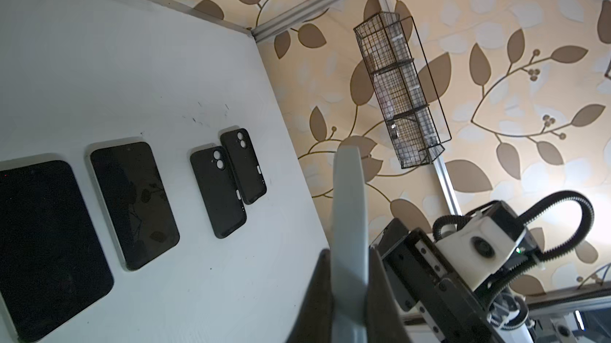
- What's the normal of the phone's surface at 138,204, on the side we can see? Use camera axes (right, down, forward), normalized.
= [0.86, -0.24, -0.45]
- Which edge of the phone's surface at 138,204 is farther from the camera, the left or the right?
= Right.
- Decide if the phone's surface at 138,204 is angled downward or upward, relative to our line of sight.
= Up.
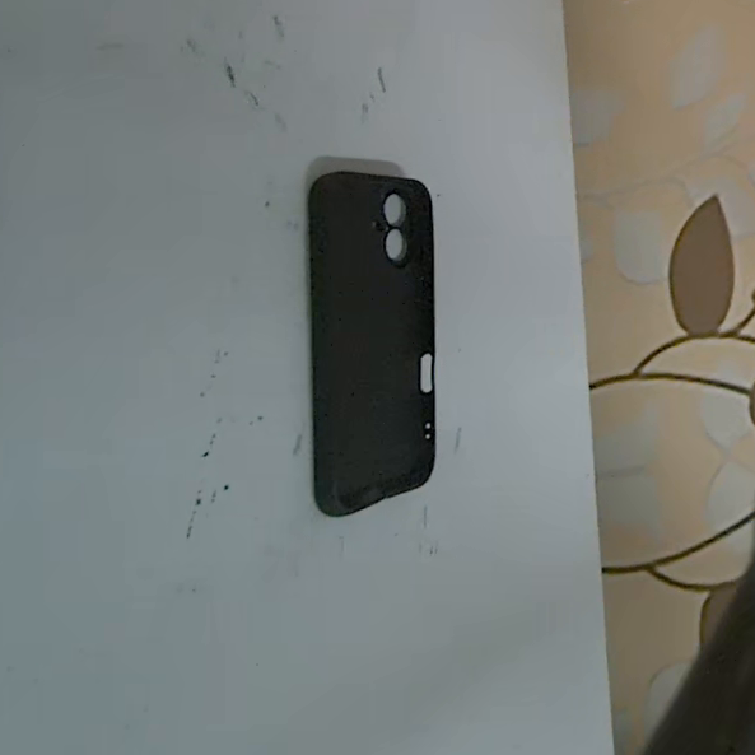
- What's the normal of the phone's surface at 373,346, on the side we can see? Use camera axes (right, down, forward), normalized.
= [0.81, -0.08, -0.59]
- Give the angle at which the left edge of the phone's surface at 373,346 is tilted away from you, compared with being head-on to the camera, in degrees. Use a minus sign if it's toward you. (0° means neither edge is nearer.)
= -54
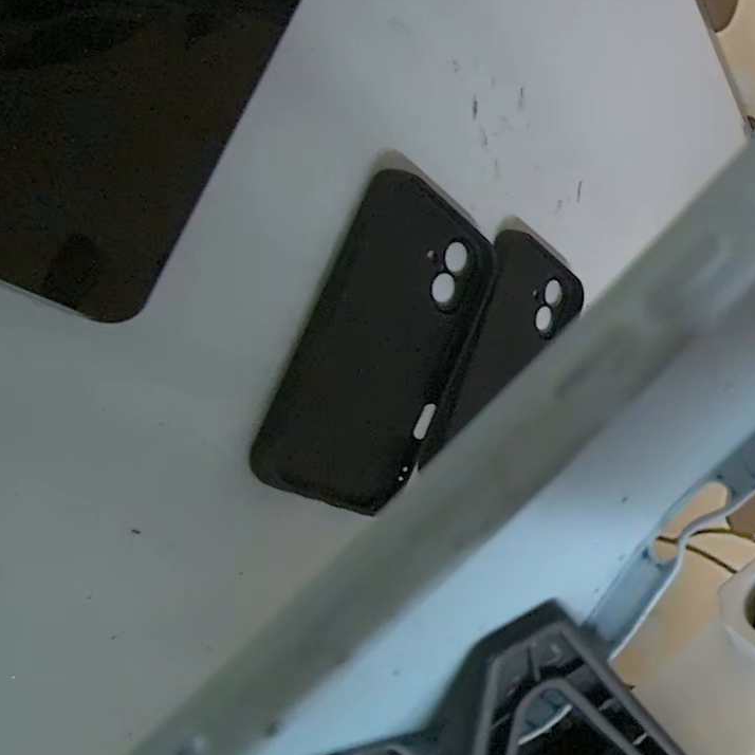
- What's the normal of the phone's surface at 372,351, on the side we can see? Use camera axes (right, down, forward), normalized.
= [0.75, 0.16, -0.65]
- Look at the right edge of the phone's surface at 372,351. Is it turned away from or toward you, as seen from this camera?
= Away.
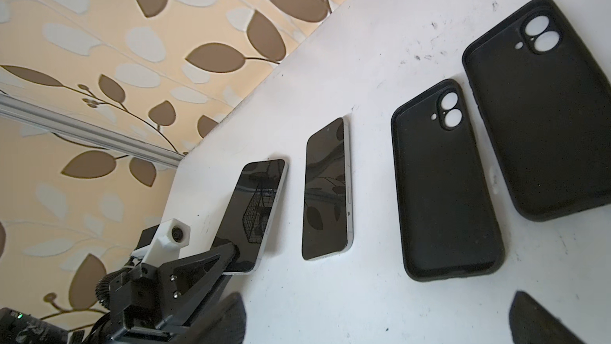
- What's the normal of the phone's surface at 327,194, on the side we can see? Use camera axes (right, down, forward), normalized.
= [-0.79, -0.29, -0.55]
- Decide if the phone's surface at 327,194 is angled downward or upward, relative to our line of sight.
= Up.
